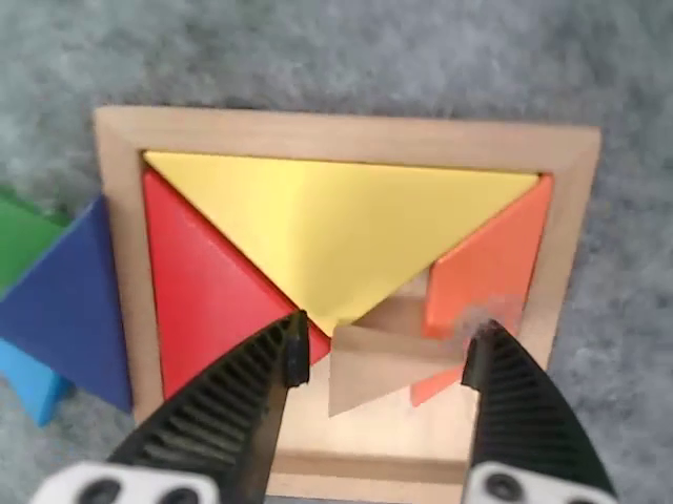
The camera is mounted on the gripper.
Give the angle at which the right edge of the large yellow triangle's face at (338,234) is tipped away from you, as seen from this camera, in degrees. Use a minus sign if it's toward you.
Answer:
-5
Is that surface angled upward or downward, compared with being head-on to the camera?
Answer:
downward
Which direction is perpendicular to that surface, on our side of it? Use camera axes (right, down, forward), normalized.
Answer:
[-0.09, 0.41, -0.91]
